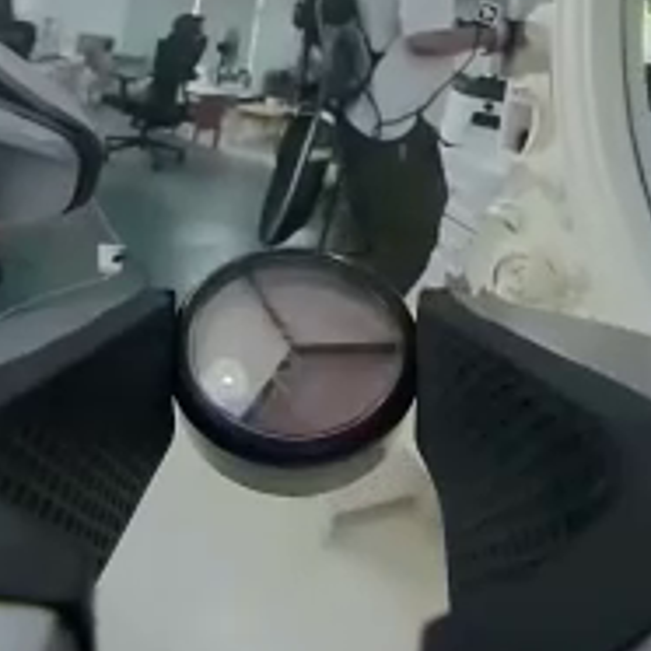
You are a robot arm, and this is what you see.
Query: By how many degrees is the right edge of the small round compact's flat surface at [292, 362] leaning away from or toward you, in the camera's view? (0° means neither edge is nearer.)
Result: 2° away
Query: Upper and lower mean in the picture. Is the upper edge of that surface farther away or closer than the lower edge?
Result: farther away
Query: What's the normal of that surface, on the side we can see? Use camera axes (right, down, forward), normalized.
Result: (0.08, -0.37, -0.92)
